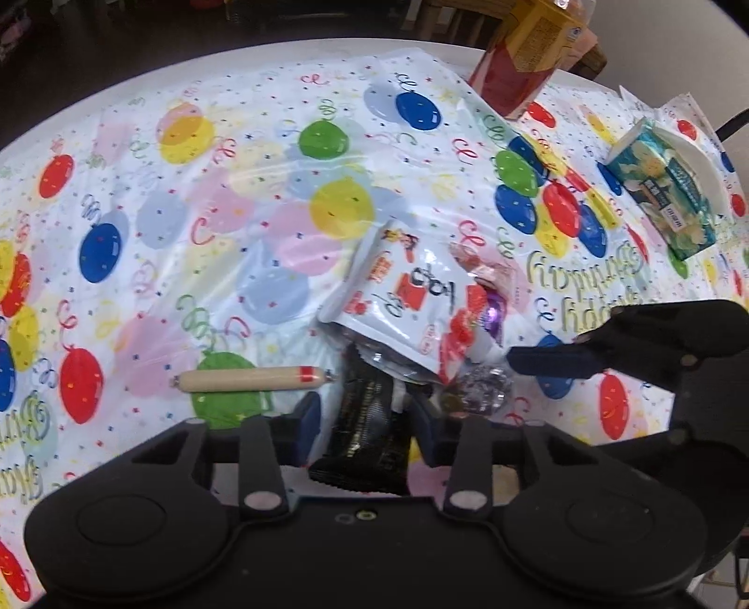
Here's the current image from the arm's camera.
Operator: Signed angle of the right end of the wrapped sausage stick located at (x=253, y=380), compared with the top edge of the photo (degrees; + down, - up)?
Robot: -2
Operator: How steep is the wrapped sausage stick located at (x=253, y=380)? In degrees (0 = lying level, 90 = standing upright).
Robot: 2°.
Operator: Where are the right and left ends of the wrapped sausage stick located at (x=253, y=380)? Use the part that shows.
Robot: (x=334, y=376) and (x=173, y=382)
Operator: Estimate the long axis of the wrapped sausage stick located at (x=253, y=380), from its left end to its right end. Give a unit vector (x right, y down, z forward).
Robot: x=0.98, y=-0.04, z=0.19
